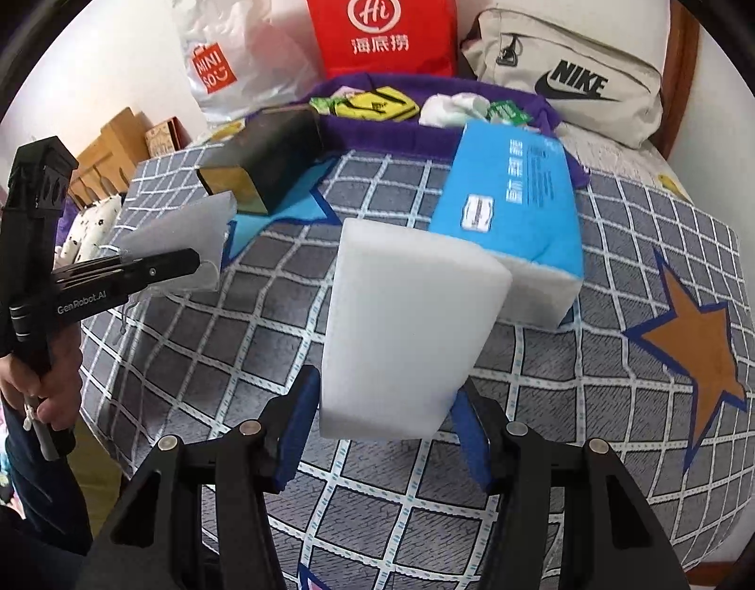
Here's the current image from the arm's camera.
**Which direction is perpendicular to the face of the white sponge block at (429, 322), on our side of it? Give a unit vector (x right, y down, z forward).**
[0.03, 0.29, -0.96]

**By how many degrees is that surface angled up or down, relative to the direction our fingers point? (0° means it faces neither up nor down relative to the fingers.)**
down by 2°

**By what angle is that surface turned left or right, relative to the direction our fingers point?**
right by 3°

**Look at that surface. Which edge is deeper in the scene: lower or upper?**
lower

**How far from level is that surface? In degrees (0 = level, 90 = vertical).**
49°

